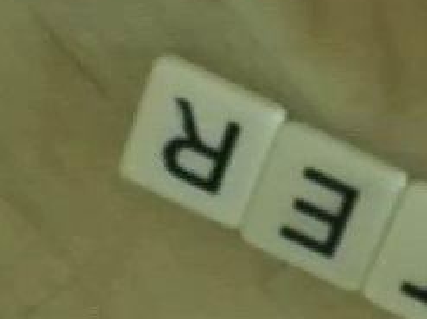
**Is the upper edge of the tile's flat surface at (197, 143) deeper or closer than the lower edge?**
closer

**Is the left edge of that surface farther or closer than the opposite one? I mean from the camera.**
farther

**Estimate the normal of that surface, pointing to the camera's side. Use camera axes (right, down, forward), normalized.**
[-0.36, 0.26, -0.90]

